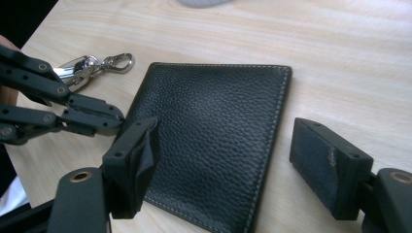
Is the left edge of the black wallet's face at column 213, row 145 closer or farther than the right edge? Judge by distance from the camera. Farther
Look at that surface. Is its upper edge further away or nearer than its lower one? Further away
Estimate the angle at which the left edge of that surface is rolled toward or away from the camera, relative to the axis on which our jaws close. 25 degrees away
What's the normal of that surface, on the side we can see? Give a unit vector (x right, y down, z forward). [-0.42, -0.39, -0.82]
